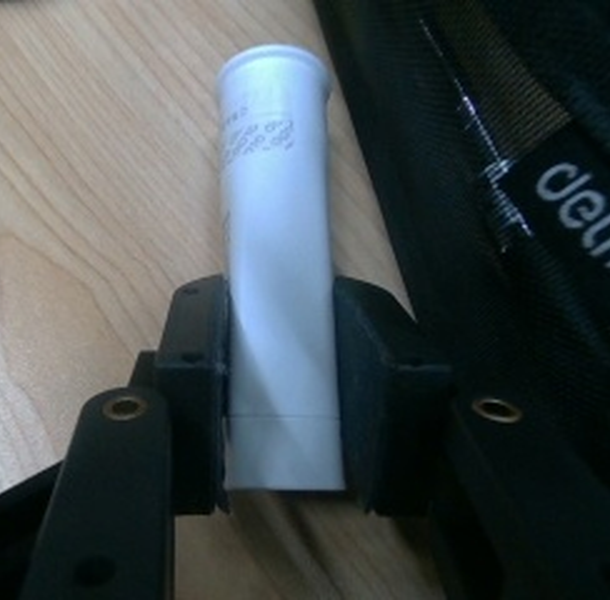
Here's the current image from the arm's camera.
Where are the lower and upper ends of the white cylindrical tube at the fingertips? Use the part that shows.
<291, 489> and <272, 45>
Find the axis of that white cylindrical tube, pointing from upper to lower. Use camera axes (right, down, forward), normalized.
(0.05, 0.96, -0.27)
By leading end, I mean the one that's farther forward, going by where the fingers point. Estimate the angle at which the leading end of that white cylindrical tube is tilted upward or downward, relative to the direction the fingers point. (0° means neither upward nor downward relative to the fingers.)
56 degrees up
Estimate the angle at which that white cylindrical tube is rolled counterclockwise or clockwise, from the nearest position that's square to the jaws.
1 degree CCW
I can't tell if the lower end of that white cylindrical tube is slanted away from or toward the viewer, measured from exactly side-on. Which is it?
Toward
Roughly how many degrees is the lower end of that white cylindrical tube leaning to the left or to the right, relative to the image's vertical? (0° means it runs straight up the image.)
2 degrees right
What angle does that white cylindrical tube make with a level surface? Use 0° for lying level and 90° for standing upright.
6 degrees
